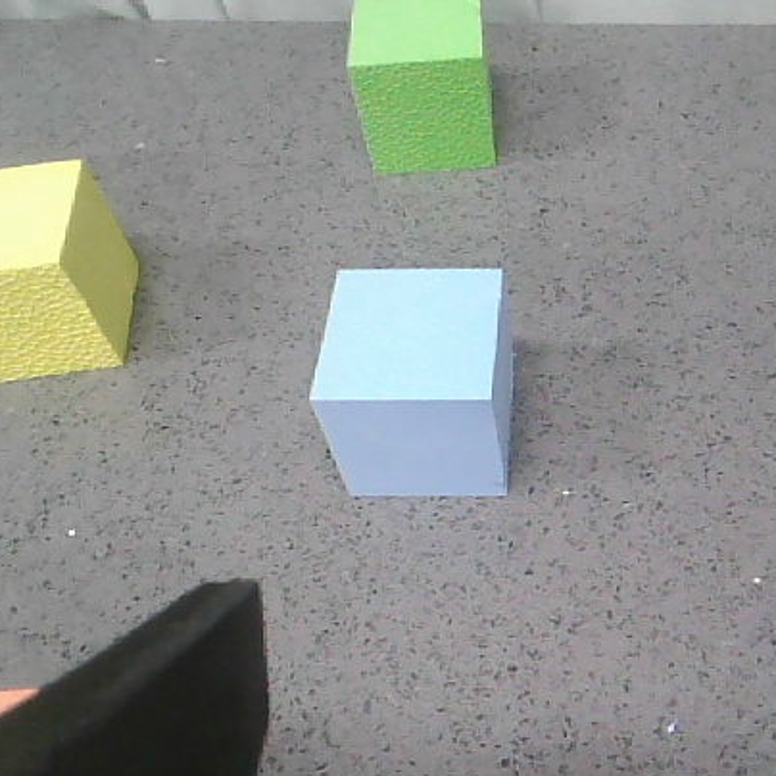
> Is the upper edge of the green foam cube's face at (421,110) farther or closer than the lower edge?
closer
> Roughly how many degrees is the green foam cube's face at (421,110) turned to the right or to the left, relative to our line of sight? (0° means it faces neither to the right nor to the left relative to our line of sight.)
1° left
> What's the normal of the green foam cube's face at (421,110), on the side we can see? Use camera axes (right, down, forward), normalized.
x=-0.03, y=0.79, z=-0.62
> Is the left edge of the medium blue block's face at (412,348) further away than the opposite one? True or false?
true
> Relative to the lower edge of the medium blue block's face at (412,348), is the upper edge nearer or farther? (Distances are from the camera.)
farther
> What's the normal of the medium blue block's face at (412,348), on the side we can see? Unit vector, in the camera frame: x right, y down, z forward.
x=-0.18, y=-0.62, z=-0.77
